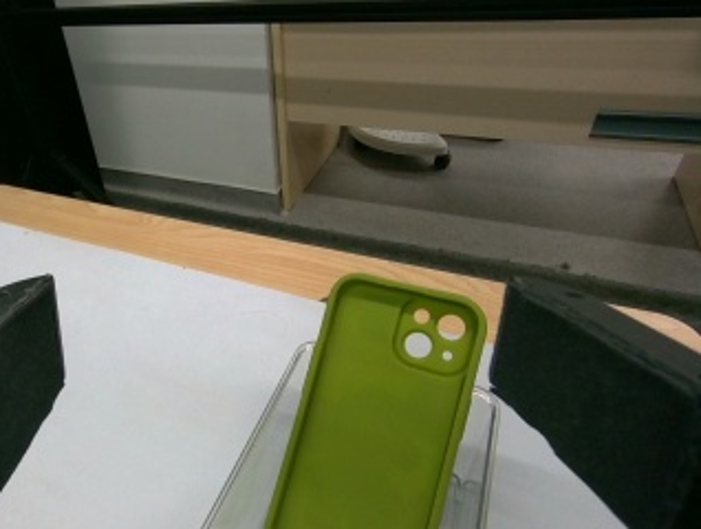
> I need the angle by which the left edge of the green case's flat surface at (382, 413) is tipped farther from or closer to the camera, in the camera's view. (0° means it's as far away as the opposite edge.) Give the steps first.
Normal (right, down, forward): x=-0.11, y=-0.24, z=-0.97
Result: 3° farther from the camera
